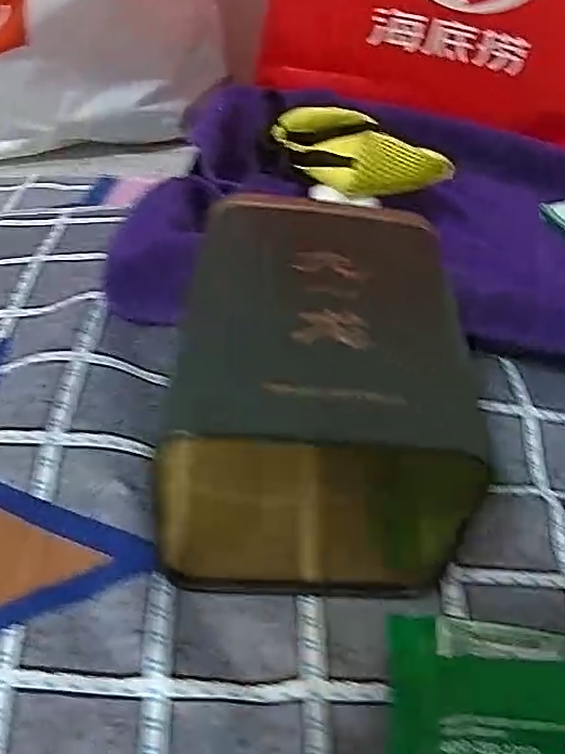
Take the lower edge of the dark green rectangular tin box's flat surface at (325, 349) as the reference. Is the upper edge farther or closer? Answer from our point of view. farther
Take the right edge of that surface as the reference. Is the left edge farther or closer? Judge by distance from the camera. closer
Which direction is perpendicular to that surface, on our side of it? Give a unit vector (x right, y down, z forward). [0.10, -0.75, -0.65]
